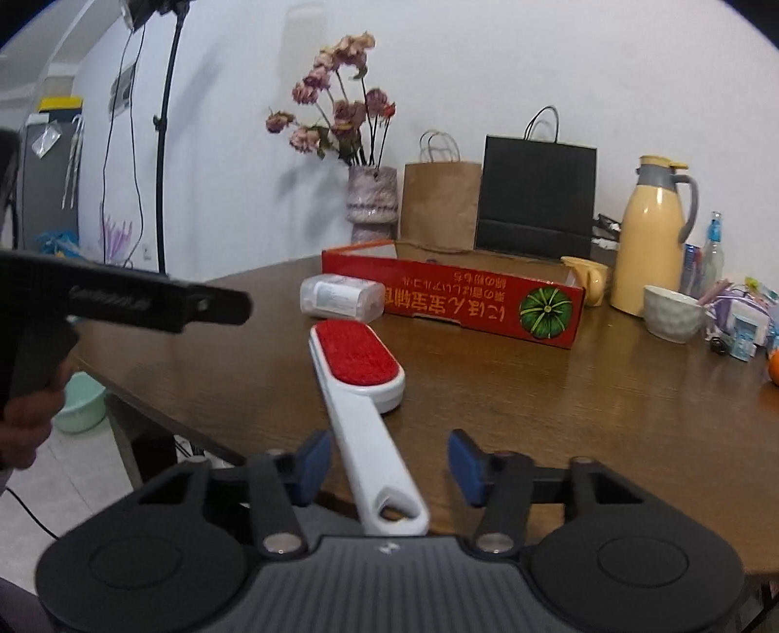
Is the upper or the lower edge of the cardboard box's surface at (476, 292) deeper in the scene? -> Lower.
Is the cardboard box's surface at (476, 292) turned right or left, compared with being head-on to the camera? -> Left.
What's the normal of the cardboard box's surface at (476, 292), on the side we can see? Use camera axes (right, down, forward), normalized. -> [-0.42, 0.29, -0.86]
